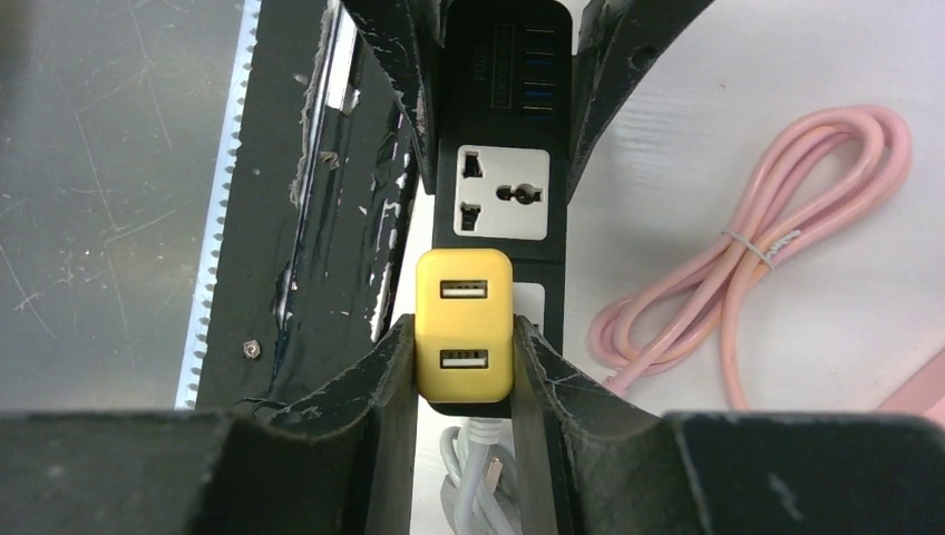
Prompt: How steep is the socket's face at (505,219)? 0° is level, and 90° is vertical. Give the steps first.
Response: Normal (right, down, forward): (0.00, -0.13, -0.99)
Up: (-0.19, 0.00, -0.98)
Result: 13°.

